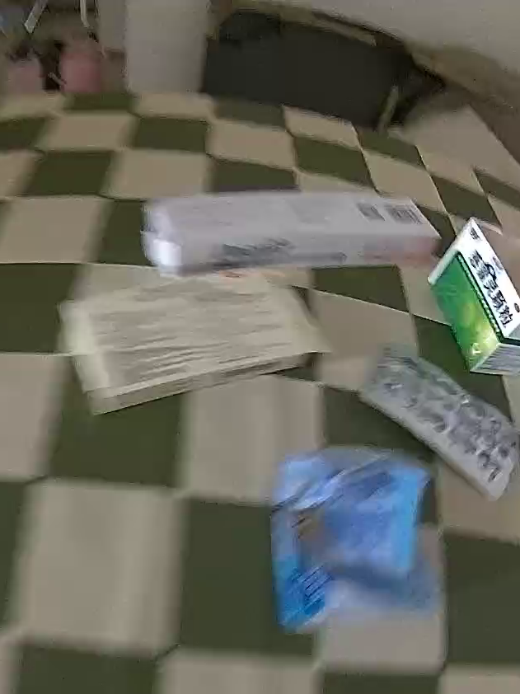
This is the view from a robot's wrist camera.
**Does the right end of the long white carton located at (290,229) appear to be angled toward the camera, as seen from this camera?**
no

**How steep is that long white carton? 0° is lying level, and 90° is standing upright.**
0 degrees

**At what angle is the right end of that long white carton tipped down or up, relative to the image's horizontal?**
up by 1 degree

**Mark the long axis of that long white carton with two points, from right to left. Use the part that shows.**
(439,235) and (142,243)

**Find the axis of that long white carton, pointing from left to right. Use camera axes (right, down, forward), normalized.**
[0.91, -0.15, 0.38]

